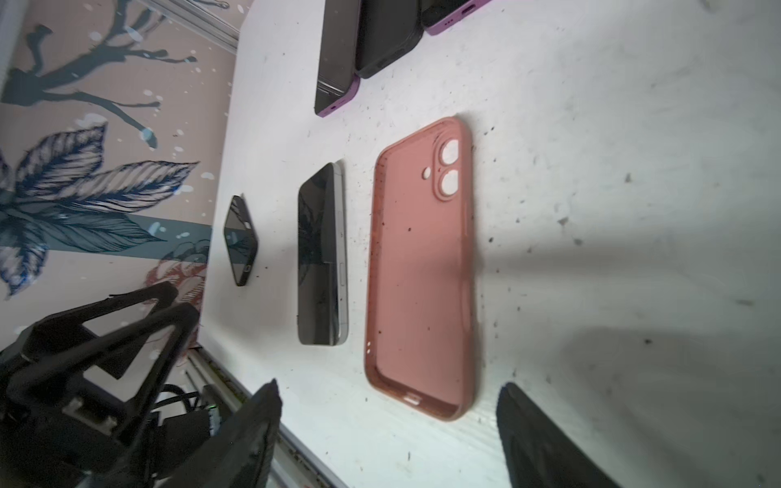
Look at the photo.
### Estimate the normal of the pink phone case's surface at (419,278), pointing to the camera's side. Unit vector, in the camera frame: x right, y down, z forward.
x=-0.71, y=-0.13, z=-0.69

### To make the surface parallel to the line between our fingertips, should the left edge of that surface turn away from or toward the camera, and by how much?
turn it 46 degrees toward the camera

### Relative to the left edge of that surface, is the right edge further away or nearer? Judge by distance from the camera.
nearer

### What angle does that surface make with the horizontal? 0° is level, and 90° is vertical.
0 degrees

